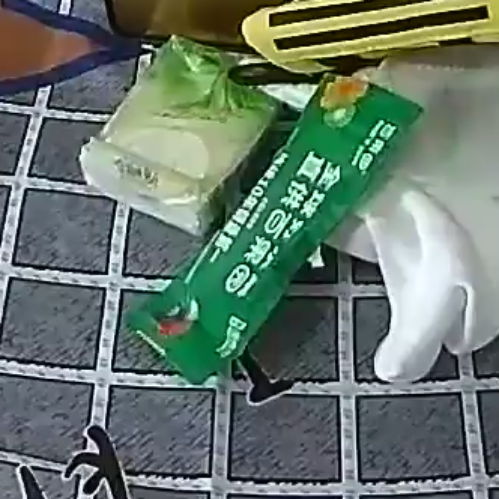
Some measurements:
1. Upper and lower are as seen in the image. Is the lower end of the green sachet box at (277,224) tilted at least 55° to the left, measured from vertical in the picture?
No
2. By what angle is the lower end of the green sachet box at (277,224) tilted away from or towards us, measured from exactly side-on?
1° away
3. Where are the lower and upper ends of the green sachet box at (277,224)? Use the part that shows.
(164,362) and (387,82)
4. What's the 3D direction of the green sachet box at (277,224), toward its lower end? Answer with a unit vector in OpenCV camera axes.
(-0.61, 0.79, 0.06)
